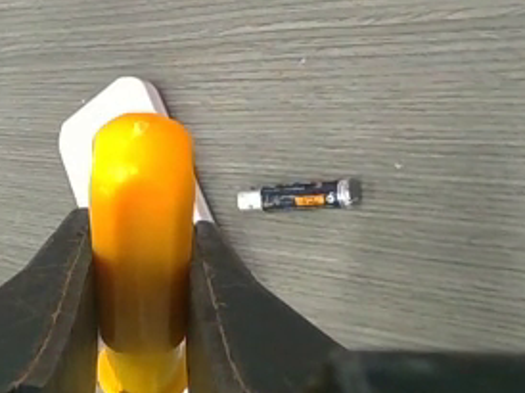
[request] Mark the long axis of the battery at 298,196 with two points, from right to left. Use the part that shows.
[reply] 360,192 and 237,201
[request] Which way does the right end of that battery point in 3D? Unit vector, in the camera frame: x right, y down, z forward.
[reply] x=0.87, y=-0.07, z=-0.49
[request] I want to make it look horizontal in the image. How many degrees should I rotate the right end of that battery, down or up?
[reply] Turn it 4 degrees down.
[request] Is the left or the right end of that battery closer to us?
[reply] Right.
